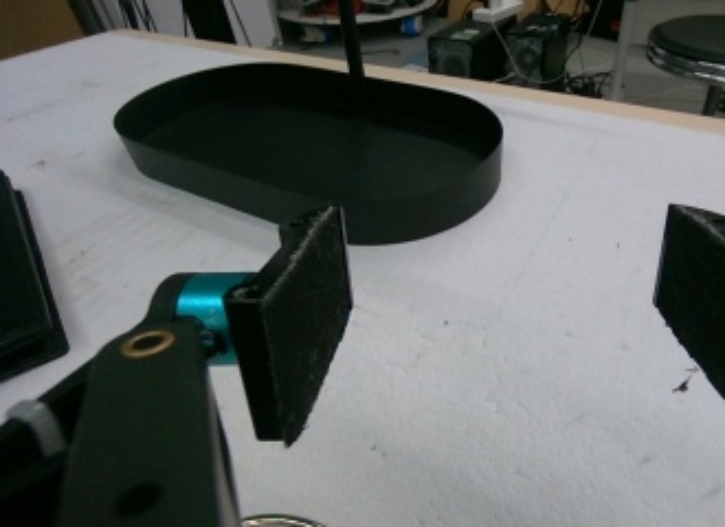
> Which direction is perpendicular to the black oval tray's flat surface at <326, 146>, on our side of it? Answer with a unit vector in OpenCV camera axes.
(-0.17, -0.74, -0.65)
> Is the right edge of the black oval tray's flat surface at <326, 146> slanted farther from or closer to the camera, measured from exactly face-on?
closer to the camera
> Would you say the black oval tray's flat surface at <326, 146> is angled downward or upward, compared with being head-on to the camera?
upward
